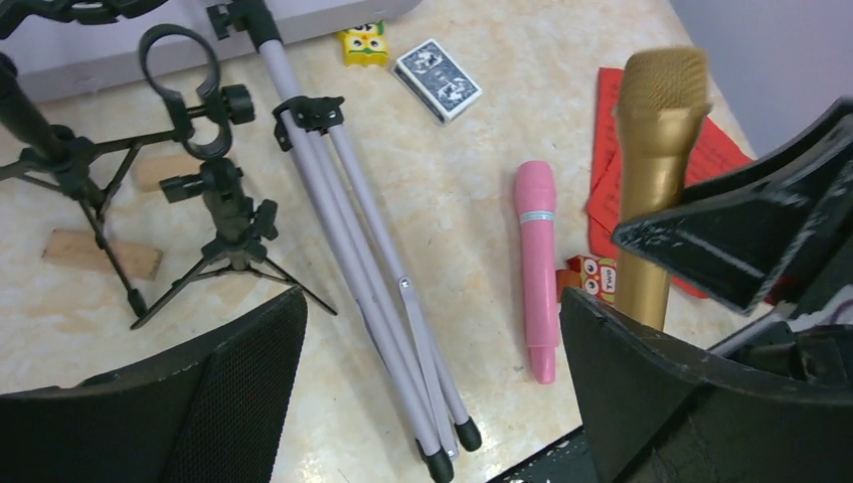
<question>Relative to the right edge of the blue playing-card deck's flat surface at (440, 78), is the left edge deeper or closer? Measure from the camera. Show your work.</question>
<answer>Normal (right, down, forward): x=0.31, y=-0.28, z=-0.91
Result: closer</answer>
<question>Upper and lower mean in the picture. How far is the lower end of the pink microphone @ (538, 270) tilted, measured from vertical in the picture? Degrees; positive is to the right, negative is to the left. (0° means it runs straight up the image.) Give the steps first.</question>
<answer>Ends: lower (543, 383); upper (532, 161)
Result: 3</answer>
